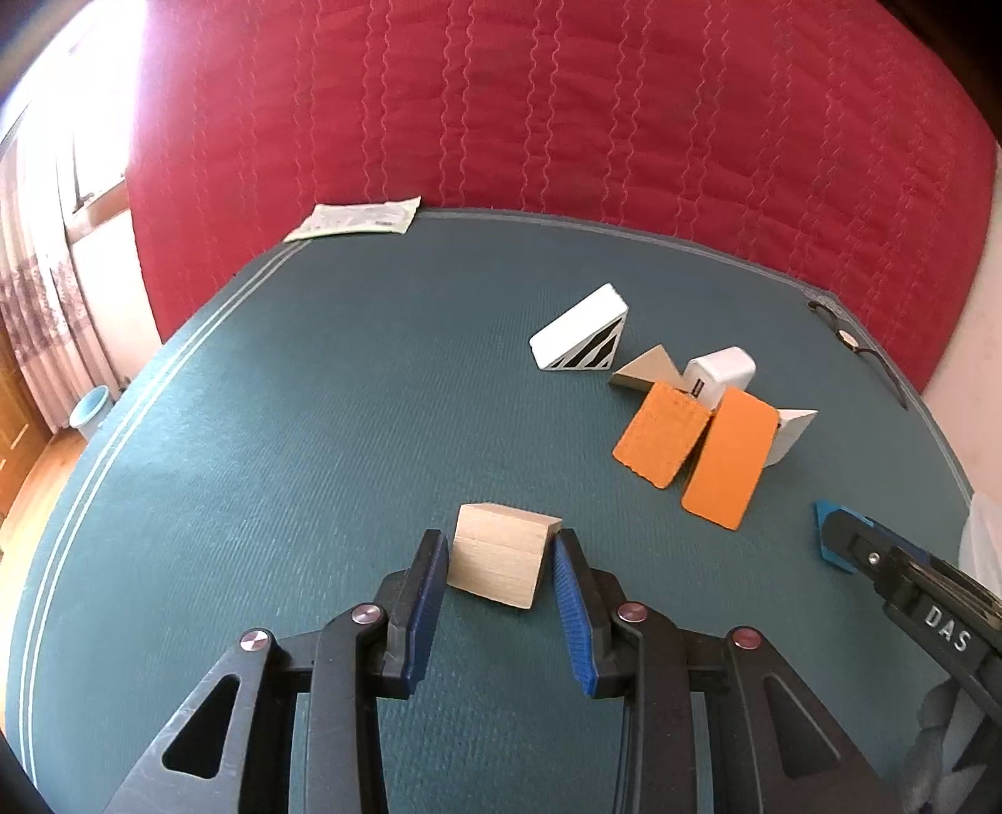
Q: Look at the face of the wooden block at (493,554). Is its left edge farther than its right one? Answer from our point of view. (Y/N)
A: Y
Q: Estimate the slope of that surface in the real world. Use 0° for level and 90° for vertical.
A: 42°
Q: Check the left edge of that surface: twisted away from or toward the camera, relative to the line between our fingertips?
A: Away
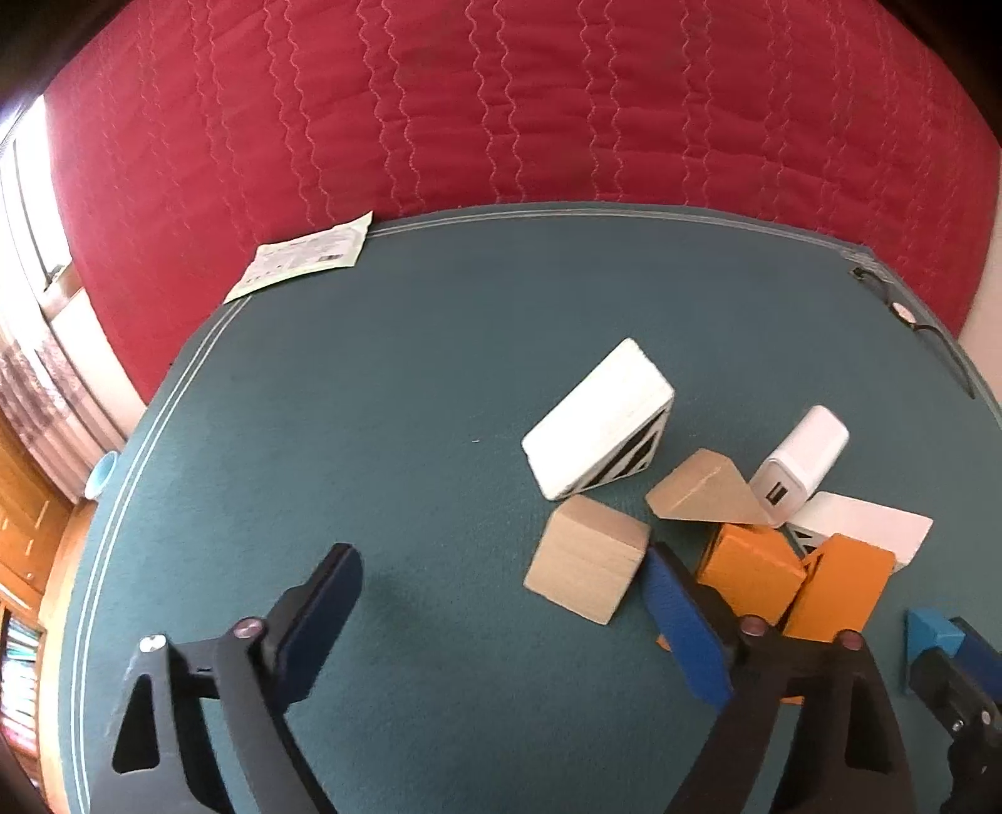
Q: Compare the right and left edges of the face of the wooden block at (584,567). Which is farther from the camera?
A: Left
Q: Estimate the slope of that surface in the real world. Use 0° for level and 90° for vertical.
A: 50°
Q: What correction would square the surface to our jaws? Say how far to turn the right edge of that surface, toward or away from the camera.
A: Turn it away from the camera by 30°
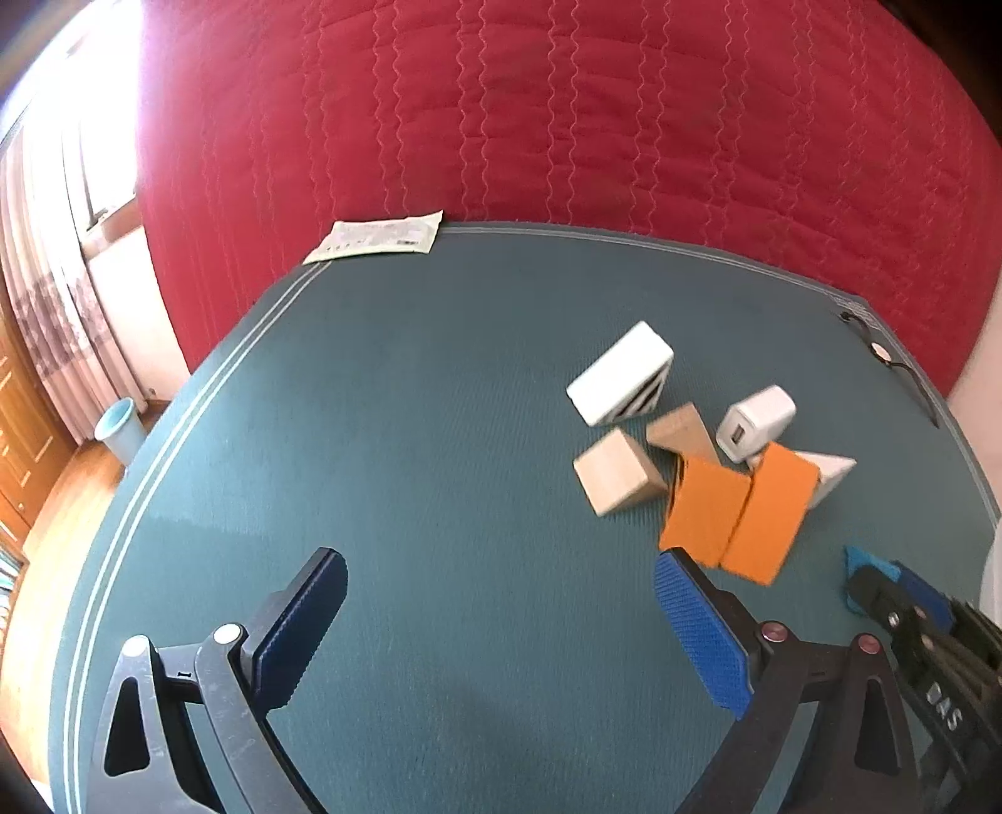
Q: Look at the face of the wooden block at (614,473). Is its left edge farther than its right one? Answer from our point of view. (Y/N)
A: Y
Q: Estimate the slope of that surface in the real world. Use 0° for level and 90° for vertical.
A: 44°
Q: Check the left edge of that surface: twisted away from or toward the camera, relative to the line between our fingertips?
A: Away
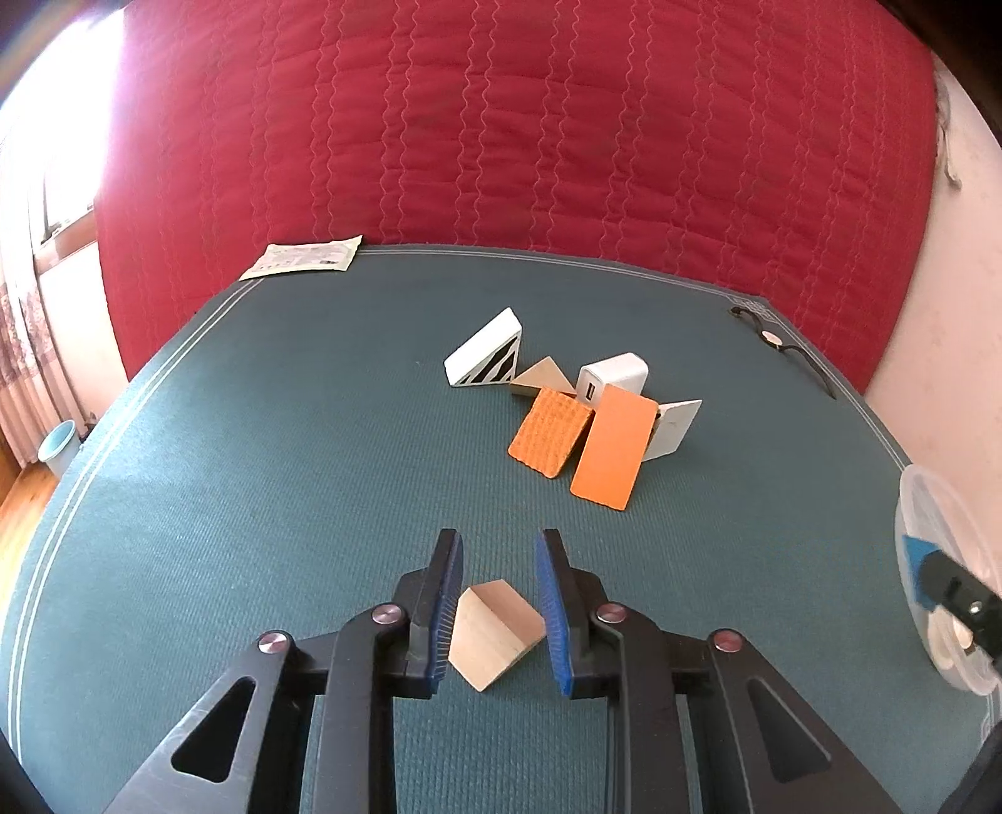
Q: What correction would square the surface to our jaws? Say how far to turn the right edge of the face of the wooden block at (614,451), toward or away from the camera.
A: Turn it away from the camera by 13°
